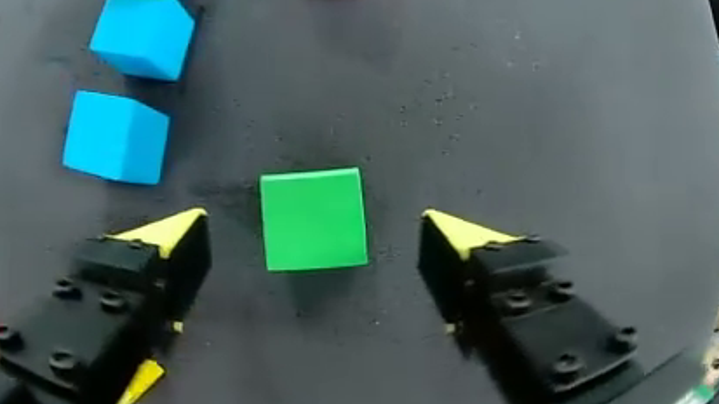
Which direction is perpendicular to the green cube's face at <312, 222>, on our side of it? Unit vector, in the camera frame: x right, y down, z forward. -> x=0.03, y=0.02, z=-1.00
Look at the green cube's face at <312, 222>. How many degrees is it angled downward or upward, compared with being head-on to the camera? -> 4° down.
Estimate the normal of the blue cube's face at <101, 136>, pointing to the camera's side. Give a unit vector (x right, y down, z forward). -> x=0.08, y=-0.01, z=-1.00
